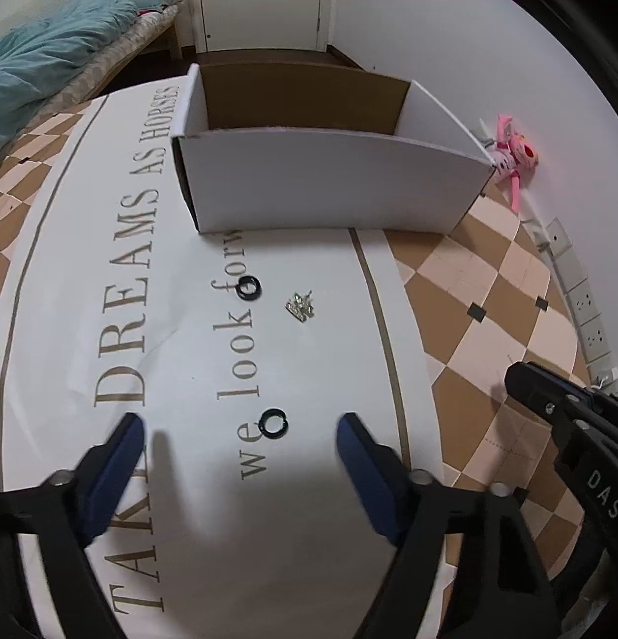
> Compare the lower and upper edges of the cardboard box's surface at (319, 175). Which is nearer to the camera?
Upper
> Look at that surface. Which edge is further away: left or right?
Right
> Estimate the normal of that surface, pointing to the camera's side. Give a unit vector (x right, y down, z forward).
x=0.14, y=0.92, z=-0.37
